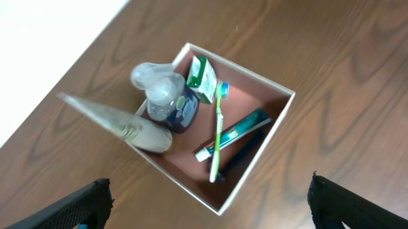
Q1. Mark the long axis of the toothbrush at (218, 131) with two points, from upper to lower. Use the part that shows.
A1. (221, 81) and (214, 182)

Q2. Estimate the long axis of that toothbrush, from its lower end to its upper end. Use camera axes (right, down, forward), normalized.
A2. x=0.09, y=-0.90, z=0.43

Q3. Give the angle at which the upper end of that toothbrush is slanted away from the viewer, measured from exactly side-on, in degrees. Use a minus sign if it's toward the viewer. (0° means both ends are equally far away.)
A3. 22

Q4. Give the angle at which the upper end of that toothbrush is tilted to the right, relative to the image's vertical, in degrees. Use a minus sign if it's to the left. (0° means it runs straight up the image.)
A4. 4

